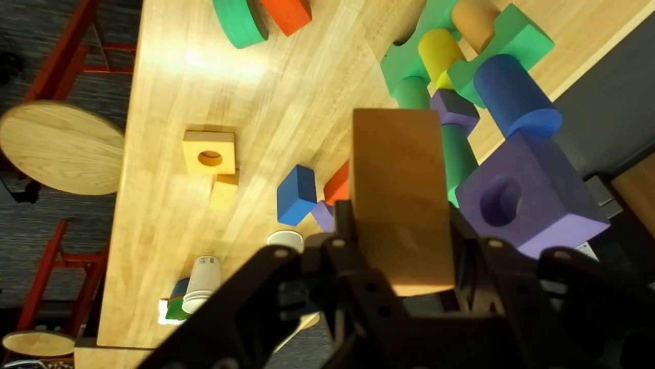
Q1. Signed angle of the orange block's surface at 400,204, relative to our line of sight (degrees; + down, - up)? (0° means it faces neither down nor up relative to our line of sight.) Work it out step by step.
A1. Normal (right, down, forward): x=0.02, y=-0.37, z=-0.93
Result: -19

